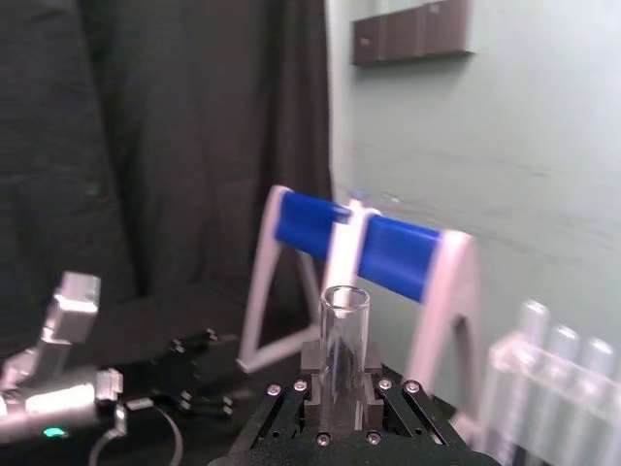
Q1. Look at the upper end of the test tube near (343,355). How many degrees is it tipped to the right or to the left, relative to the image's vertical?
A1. 1 degree right

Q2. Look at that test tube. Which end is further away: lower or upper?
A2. Lower

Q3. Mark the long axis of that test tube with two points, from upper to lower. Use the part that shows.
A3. (344,285) and (341,432)

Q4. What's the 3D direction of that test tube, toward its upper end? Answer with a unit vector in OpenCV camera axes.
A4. x=0.01, y=-1.00, z=-0.10

